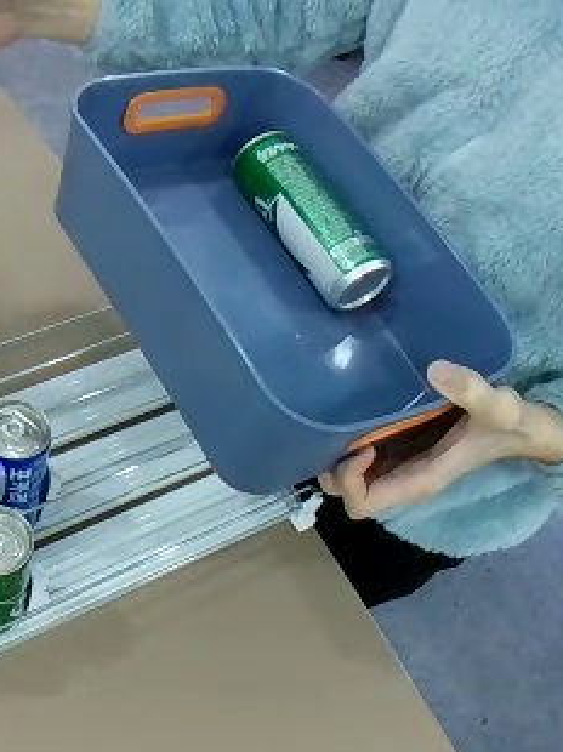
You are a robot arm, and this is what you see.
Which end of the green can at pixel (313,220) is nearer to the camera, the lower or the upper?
The lower end.

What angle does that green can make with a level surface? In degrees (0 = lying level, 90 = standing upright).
1 degree.

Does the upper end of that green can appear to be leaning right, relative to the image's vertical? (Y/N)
N

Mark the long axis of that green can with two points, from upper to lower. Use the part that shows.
(248,144) and (375,298)

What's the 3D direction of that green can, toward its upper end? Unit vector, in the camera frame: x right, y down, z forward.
[-0.53, -0.77, 0.35]

